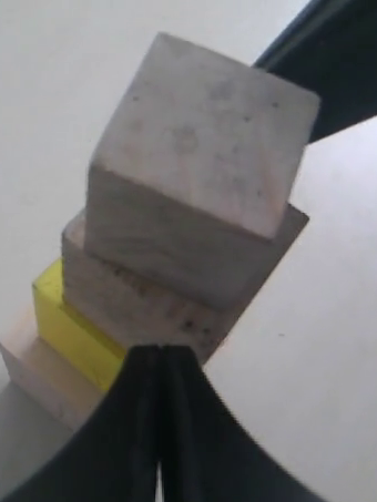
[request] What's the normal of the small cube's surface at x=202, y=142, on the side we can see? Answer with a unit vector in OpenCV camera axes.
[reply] (0.10, -0.41, -0.91)
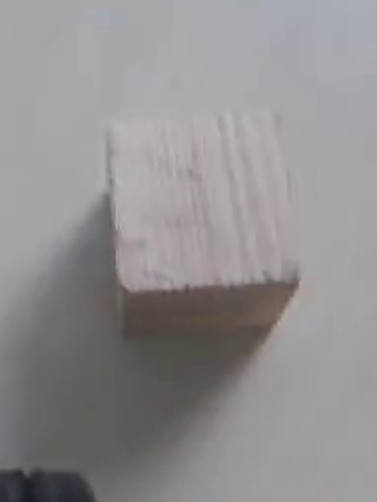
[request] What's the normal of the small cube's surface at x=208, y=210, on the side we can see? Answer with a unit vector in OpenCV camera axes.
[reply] (0.07, -0.33, -0.94)
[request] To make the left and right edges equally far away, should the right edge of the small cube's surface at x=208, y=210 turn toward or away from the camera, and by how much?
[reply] turn it toward the camera by 5 degrees
